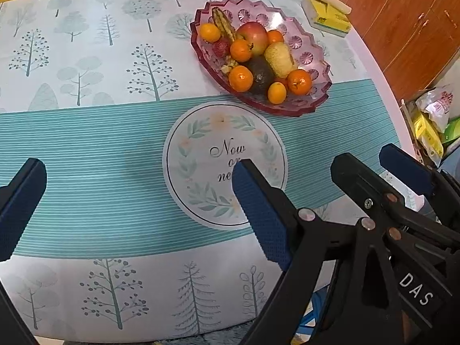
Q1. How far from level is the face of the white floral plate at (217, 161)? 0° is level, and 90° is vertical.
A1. 0°

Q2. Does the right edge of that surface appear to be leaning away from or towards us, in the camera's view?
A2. away

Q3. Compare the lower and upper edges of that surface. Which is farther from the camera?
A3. upper

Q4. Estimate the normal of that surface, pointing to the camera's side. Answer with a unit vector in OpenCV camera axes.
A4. [0.34, -0.27, -0.90]

